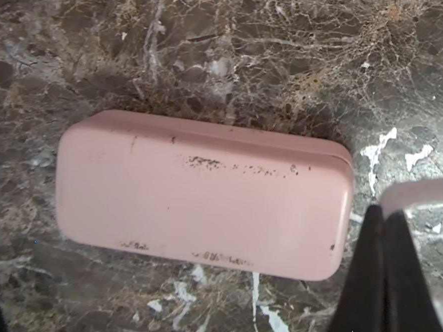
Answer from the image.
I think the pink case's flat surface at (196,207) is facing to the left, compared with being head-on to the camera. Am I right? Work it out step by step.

Normal (right, down, forward): x=-0.38, y=0.45, z=-0.81
Result: yes

